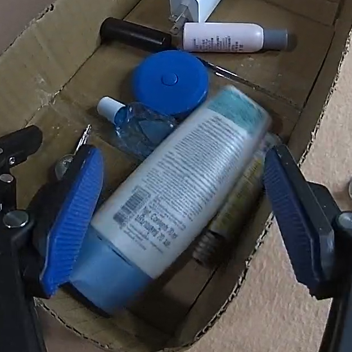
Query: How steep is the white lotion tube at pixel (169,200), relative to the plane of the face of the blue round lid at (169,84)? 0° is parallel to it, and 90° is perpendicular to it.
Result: 1°
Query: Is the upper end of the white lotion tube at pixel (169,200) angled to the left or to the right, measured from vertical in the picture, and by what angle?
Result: 38° right
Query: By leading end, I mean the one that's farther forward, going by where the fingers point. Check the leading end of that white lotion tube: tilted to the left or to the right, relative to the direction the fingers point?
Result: Right
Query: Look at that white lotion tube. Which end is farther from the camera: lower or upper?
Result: Upper
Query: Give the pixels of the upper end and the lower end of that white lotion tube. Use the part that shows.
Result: (246,96) and (87,299)
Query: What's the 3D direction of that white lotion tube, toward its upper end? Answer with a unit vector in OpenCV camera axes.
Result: [0.59, -0.77, 0.22]
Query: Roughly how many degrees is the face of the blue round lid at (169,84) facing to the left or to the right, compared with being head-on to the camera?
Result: 6° left
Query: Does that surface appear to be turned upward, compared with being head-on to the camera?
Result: Yes
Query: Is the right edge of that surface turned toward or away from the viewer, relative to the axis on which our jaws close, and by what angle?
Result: 3° toward
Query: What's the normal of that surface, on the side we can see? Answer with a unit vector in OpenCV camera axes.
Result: [-0.07, -0.29, -0.95]
